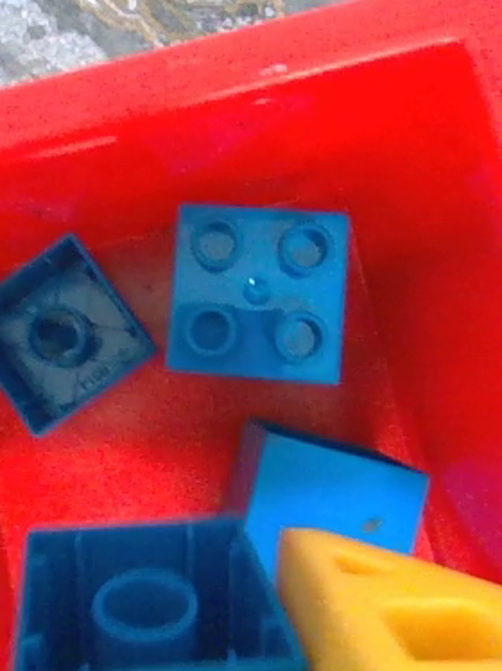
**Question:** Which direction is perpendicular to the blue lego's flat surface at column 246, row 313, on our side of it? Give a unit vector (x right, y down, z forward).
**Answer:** x=0.07, y=-0.02, z=-1.00

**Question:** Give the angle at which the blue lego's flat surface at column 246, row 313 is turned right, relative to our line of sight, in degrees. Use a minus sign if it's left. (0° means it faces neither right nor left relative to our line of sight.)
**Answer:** 3

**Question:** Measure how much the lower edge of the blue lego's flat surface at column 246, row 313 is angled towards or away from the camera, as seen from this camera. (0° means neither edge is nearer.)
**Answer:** 3 degrees towards

